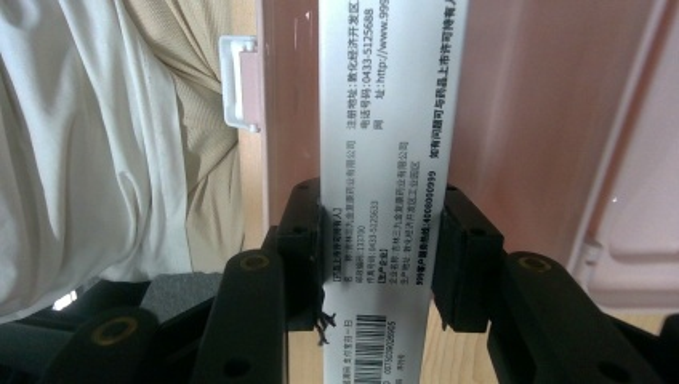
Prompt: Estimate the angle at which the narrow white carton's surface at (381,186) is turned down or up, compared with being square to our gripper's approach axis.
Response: 3° down.

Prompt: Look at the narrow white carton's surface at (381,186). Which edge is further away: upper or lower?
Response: The lower edge.

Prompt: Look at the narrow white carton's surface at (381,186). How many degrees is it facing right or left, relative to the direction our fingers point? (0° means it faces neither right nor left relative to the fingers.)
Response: 2° left.

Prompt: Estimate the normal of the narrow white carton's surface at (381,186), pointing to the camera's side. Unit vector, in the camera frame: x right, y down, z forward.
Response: [-0.03, 0.35, -0.94]

